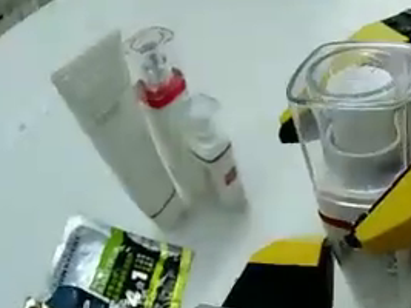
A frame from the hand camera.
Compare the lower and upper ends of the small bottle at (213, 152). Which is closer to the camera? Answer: the upper end
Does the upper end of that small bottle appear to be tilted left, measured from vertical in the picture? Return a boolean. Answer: true
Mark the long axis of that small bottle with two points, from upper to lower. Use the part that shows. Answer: (194, 95) and (235, 208)
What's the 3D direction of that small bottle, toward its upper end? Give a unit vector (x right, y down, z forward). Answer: x=-0.30, y=-0.77, z=-0.56
